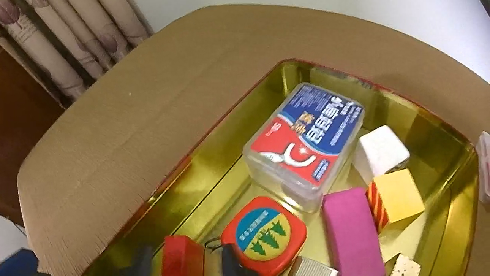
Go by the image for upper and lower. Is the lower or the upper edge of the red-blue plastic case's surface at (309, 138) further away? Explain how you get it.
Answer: Normal (right, down, forward): x=-0.17, y=-0.59, z=-0.79
Result: The upper edge.
